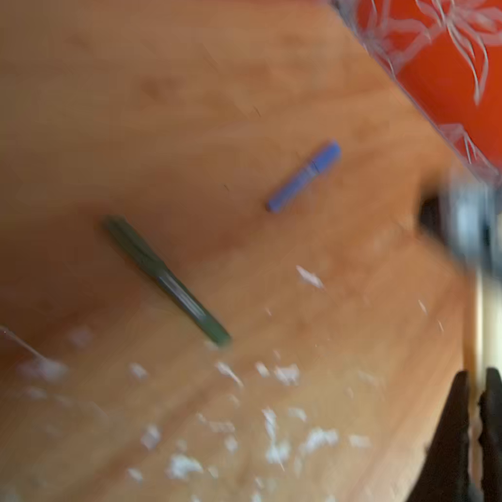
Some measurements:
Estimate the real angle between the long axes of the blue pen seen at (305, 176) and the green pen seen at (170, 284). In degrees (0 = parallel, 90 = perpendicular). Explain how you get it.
Ends: right (338, 145); left (269, 210)
Axis, left to right (right, down, forward): x=0.59, y=-0.68, z=0.44
Other ends: upper (106, 217); lower (226, 343)
Other axis, lower to upper: x=-0.62, y=-0.74, z=0.27
Result: 75°
